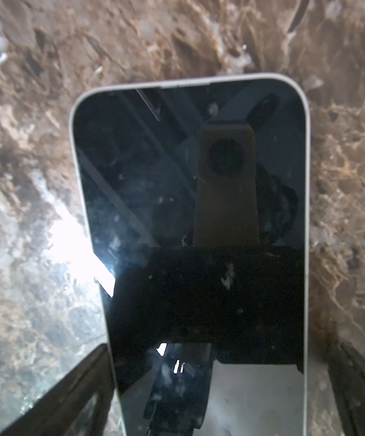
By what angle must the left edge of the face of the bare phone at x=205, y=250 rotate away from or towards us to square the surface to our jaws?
turn it 1 degree towards us

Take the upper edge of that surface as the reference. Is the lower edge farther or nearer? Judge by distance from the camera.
farther

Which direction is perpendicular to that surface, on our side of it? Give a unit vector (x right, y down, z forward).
(-0.17, 0.19, -0.97)

